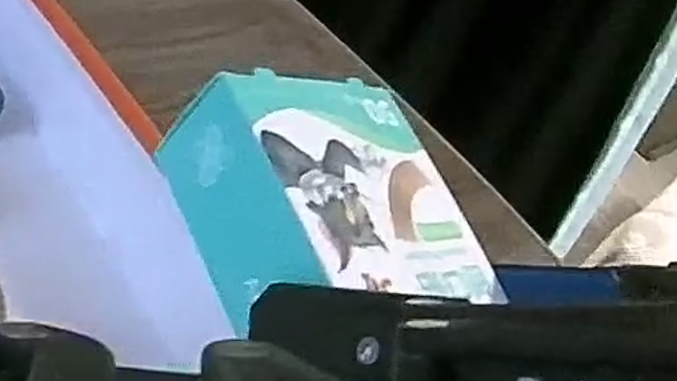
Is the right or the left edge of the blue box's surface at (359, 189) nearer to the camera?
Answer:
the left edge
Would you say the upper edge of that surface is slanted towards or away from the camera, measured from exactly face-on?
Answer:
away from the camera
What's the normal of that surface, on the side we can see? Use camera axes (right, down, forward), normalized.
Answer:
x=0.63, y=-0.59, z=-0.50
